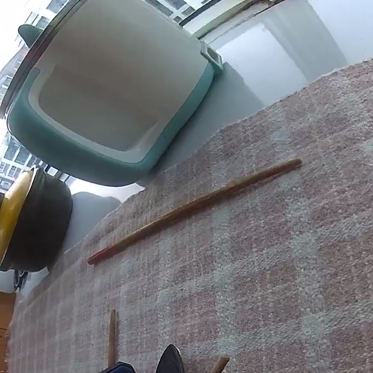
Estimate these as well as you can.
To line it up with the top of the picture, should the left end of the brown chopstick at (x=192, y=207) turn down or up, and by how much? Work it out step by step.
Ends: left (x=88, y=264); right (x=301, y=159)
Result: Turn it up by 26°
